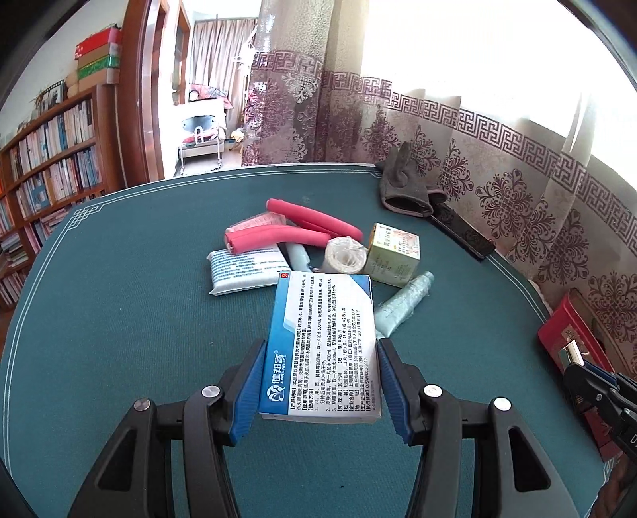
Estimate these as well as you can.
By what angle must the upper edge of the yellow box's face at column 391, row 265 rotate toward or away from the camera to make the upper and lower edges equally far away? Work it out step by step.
Normal (right, down, forward): x=-0.28, y=0.58, z=-0.76
Result: turn it 37° away from the camera
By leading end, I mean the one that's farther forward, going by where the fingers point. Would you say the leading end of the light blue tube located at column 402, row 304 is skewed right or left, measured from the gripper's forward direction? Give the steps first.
Ends: upper column 432, row 273; lower column 372, row 334
Axis, lower to upper (right, down, forward): x=0.75, y=-0.47, z=0.47
Fingers: x=0.01, y=-0.18, z=0.98
Result: right
